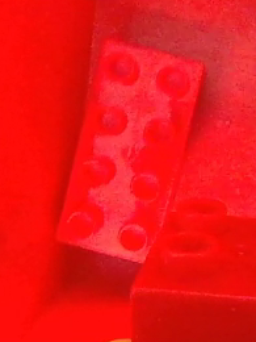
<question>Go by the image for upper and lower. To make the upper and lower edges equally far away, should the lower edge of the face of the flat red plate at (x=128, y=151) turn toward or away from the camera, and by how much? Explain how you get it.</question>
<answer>Normal (right, down, forward): x=-0.16, y=0.05, z=-0.99
Result: turn it toward the camera by 1°</answer>
